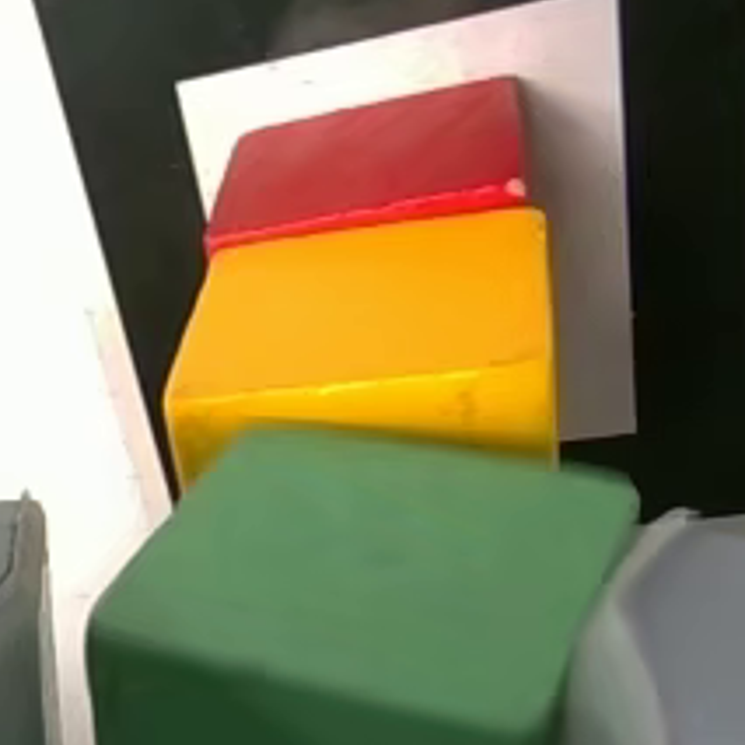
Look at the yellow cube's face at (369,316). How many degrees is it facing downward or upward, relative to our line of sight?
62° up
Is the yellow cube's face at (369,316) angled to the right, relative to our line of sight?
no
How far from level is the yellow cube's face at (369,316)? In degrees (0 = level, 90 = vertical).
88°
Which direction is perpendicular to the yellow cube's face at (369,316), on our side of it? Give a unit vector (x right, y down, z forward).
(-0.16, -0.85, -0.50)
